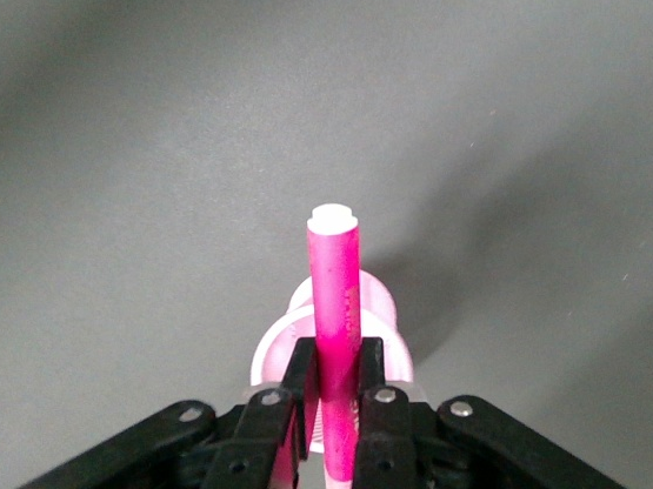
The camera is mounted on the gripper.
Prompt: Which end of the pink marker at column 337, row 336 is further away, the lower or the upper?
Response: The lower end

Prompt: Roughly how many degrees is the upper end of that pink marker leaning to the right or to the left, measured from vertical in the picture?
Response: To the left by 2 degrees

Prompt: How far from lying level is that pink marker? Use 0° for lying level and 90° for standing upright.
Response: 11 degrees

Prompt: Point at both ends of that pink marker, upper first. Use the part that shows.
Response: column 333, row 204 and column 341, row 488

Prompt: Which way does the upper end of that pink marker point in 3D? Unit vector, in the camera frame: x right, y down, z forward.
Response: [-0.03, -0.93, -0.37]

